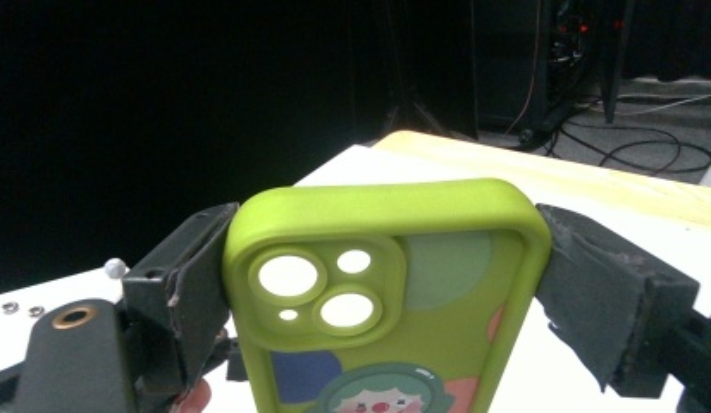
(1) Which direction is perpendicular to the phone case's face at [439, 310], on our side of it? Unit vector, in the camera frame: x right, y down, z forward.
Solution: (0.12, 0.48, -0.87)
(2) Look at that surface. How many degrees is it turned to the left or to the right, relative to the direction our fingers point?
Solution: to the right by 5 deg
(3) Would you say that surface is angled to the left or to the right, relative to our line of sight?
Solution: to the right
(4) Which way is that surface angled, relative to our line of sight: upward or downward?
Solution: downward
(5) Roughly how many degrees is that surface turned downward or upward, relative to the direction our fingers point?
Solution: downward by 11 deg
